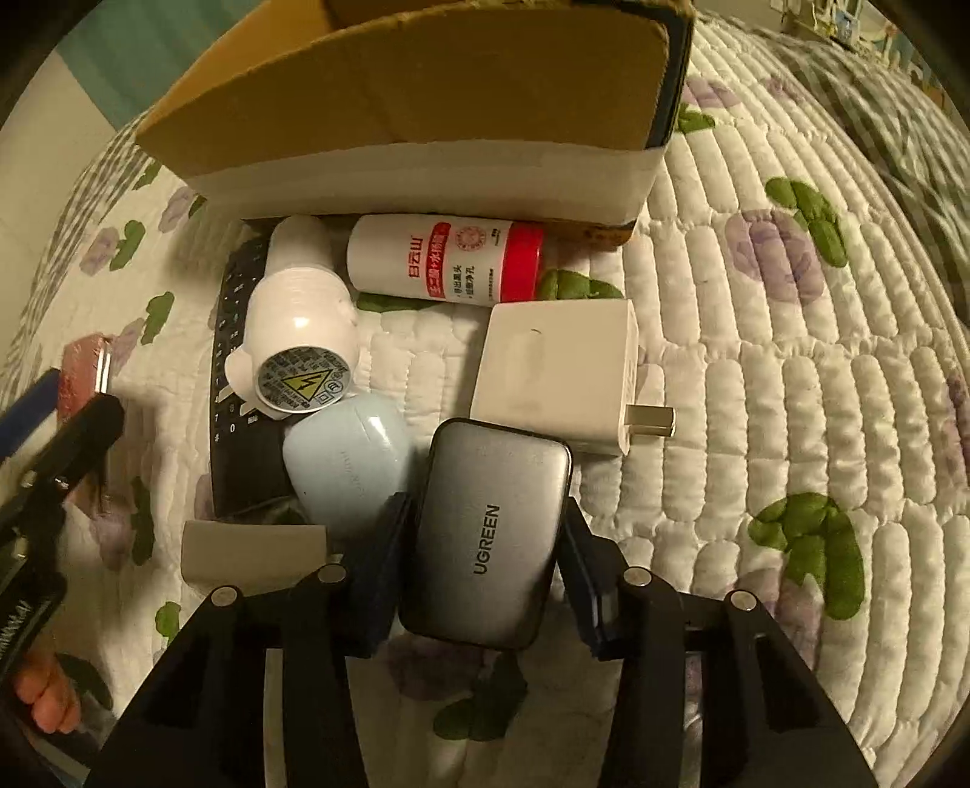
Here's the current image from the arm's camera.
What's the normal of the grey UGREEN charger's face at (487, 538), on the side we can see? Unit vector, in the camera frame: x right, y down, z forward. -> [-0.06, -0.27, -0.96]
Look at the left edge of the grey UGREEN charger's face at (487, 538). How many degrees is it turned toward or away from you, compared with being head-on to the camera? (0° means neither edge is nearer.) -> Away by 3°.
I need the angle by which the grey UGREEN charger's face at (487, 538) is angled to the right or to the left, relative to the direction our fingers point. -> Left by 4°.
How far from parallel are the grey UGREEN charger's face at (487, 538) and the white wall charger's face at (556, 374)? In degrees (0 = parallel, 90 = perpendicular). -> 23°.
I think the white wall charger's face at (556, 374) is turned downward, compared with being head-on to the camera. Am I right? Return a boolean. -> False
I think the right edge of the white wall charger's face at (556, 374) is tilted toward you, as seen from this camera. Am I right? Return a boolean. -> True
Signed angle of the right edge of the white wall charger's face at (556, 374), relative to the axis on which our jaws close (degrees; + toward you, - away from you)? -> 26
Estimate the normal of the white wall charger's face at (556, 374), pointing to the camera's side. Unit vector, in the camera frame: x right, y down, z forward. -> [-0.44, -0.29, -0.85]
